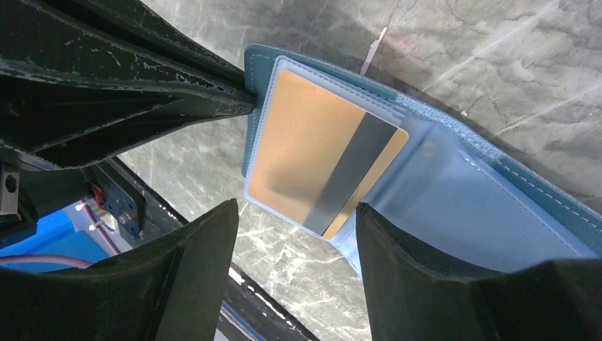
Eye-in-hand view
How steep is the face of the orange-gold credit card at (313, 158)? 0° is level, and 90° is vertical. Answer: 15°.
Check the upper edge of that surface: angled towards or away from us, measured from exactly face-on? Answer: Towards.
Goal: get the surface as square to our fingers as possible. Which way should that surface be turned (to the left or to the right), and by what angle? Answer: Turn it right by 20°.
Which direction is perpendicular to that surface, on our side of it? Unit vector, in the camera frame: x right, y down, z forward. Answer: [-0.36, 0.60, -0.71]
